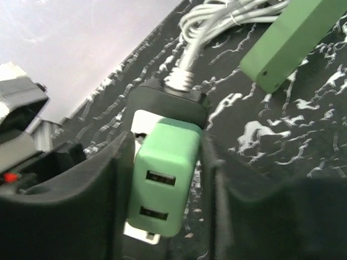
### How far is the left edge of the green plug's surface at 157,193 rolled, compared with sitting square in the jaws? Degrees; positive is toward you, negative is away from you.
-7

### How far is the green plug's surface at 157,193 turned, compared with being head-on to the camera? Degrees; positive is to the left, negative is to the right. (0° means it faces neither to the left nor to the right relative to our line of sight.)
12

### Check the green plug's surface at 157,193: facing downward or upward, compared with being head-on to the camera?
Down.

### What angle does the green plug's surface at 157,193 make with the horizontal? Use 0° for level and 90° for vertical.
41°.

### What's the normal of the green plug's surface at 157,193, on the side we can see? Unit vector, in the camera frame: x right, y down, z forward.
(-0.14, 0.21, -0.97)

